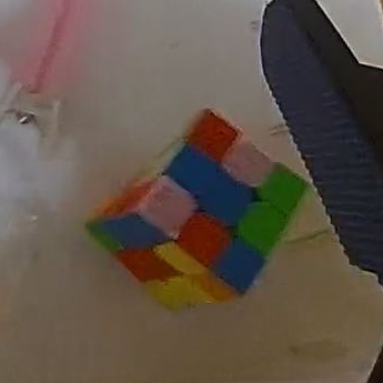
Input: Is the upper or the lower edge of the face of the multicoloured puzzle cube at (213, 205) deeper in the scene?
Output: Upper
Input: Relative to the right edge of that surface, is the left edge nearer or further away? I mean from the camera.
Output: Nearer
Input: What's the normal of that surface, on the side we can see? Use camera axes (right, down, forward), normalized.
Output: [0.39, -0.23, -0.89]
